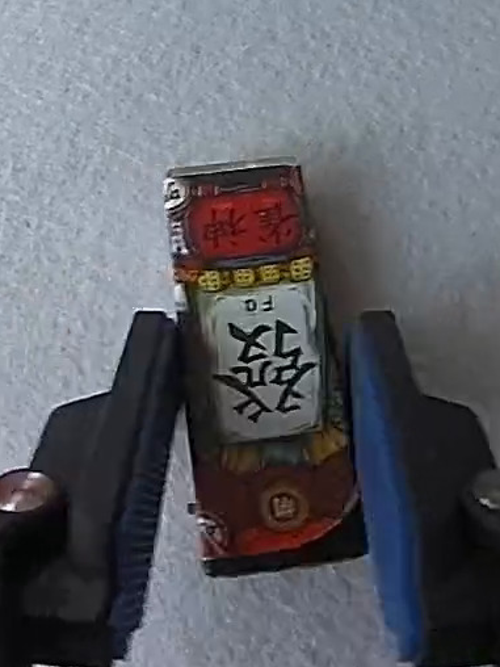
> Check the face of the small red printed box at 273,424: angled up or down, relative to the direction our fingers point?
Up.
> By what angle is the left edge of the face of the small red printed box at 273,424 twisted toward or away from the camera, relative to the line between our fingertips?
Toward by 1 degree.
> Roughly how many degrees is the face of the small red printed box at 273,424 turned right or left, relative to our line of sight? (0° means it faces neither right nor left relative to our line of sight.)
Right by 3 degrees.
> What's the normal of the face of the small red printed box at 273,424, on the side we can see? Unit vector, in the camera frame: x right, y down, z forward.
x=0.03, y=-0.20, z=-0.98
